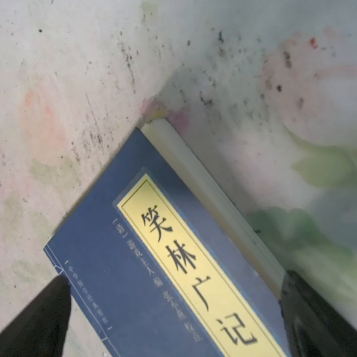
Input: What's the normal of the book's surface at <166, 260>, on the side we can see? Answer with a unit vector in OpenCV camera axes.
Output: [-0.47, 0.30, -0.83]
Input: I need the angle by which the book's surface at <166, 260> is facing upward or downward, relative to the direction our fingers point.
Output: Upward by 14°.
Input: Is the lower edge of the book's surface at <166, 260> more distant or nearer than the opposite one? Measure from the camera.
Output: More distant.
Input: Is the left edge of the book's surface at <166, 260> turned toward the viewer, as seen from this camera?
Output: No.
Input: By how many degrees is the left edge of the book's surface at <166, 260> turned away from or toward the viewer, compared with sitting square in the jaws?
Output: Away from the viewer by 30°.
